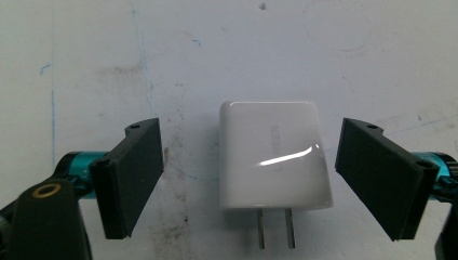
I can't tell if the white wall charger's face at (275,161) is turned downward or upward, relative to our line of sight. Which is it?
upward
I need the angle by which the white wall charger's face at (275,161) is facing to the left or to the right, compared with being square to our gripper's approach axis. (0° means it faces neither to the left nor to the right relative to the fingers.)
3 deg to the right
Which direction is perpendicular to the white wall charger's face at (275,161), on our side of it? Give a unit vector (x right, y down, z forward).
[0.04, -0.40, -0.92]
